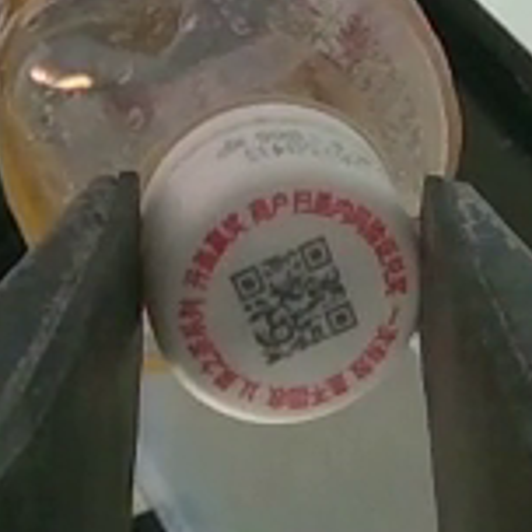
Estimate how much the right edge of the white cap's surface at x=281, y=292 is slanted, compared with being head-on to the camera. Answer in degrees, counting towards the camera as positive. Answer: -12
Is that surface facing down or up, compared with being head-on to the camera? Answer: Down
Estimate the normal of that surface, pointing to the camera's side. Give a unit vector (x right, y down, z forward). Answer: [0.18, 0.43, -0.89]
